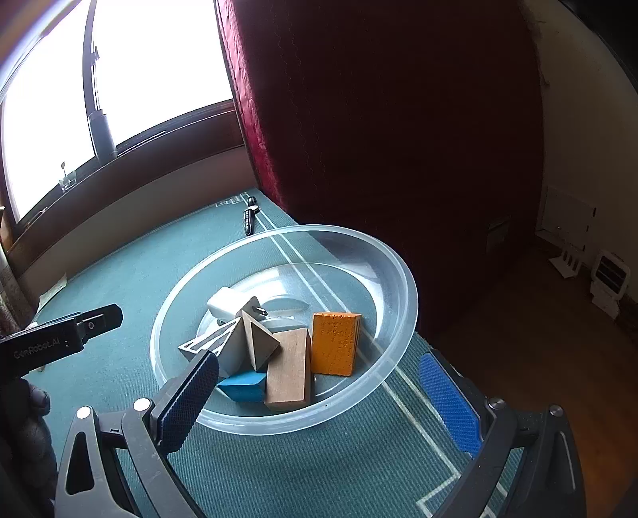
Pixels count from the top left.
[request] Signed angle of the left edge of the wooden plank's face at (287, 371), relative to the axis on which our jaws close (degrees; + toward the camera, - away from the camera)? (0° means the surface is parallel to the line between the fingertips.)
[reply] -15
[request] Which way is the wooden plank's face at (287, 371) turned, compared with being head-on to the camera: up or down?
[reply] up
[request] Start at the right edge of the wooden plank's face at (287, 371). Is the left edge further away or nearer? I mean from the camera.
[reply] further away
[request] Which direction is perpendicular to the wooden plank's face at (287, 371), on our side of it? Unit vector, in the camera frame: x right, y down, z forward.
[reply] [-0.25, -0.80, -0.54]
